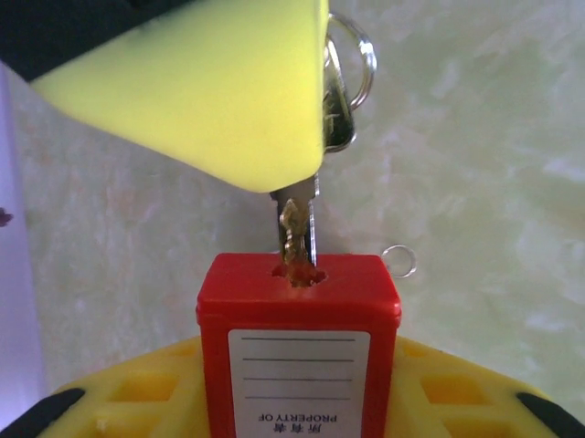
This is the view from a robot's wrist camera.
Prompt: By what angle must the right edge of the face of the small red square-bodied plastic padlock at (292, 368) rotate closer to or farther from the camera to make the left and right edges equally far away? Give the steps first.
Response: Normal (right, down, forward): (-0.03, 0.30, -0.95)
Result: Turn it 2° farther from the camera

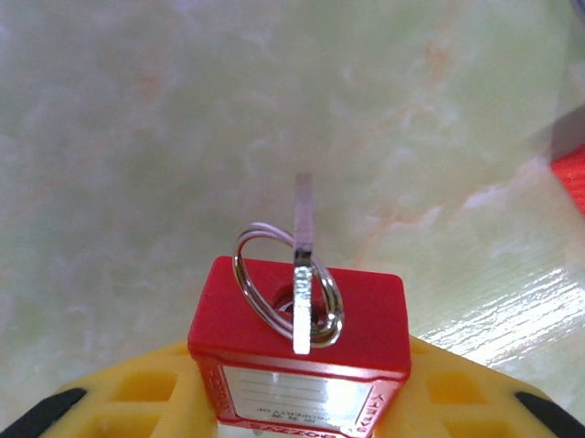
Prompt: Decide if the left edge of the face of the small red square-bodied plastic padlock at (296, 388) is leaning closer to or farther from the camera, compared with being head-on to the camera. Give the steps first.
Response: Normal (right, down, forward): (-0.14, 0.66, -0.74)
Result: Farther

